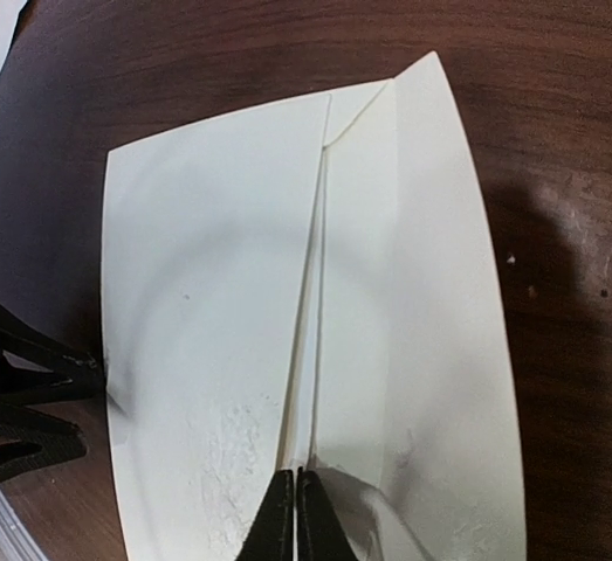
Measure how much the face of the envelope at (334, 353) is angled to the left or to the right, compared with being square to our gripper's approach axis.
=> 35° left
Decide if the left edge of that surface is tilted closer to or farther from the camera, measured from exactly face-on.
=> Farther
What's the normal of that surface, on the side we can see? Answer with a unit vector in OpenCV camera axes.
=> (-0.50, 0.00, -0.86)
